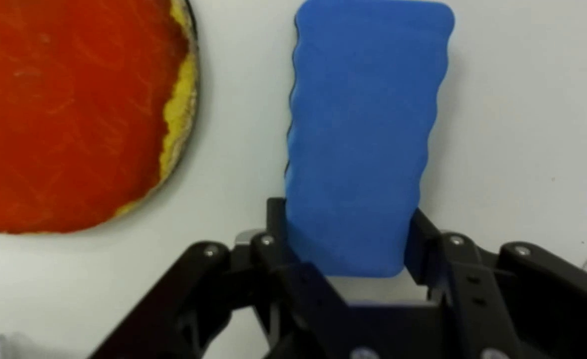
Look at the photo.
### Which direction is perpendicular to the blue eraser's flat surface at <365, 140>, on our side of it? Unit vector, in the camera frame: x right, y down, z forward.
[0.02, 0.31, -0.95]

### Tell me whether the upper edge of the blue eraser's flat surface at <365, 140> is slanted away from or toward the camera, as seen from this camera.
toward

